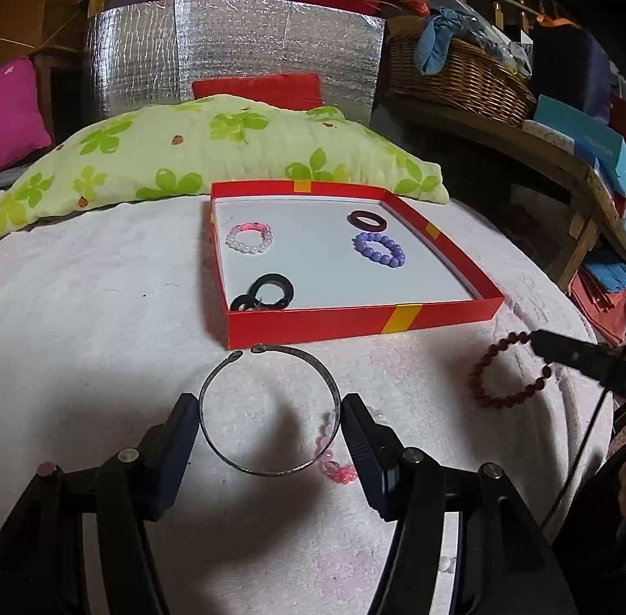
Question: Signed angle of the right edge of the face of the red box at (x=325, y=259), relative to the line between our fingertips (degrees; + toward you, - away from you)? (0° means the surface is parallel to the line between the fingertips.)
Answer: -3

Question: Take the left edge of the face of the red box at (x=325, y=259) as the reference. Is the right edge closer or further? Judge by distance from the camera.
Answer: Further.

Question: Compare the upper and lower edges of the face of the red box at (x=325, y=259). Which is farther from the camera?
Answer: Upper.

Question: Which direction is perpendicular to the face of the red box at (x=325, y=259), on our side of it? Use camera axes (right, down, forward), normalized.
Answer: (0.17, -0.73, -0.66)

